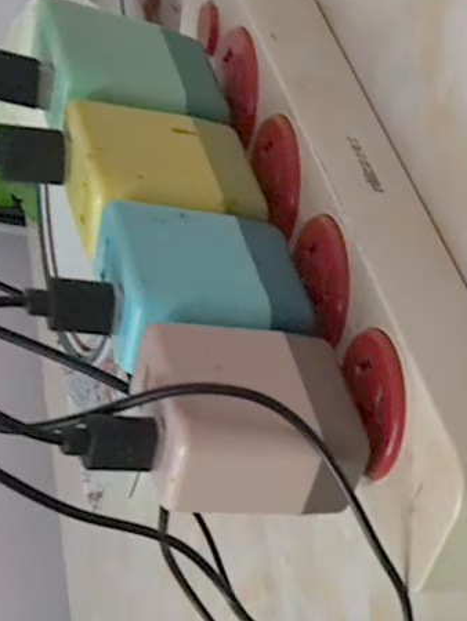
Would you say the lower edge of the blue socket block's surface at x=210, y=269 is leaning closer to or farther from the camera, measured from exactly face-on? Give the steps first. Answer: Normal (right, down, forward): (0.22, -0.76, -0.61)
Result: closer to the camera
